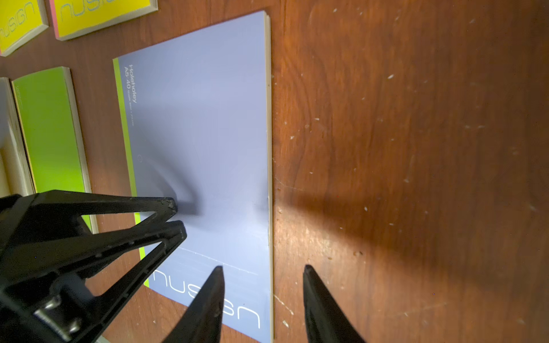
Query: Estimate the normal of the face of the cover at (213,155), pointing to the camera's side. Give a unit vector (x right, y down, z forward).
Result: x=-0.38, y=0.19, z=-0.90
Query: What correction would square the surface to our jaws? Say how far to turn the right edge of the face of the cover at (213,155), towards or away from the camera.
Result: turn it away from the camera by 24 degrees
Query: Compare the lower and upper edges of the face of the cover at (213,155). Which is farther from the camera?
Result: lower
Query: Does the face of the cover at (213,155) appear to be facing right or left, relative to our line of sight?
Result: left
